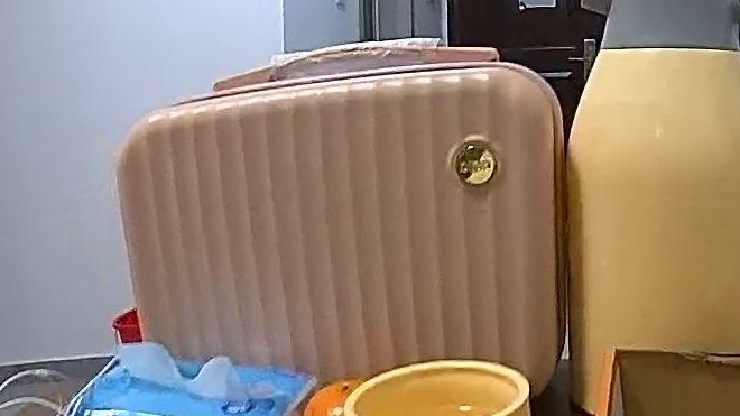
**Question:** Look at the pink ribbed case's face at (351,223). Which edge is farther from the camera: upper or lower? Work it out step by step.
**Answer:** Normal (right, down, forward): [-0.25, 0.16, -0.95]
Result: The lower edge

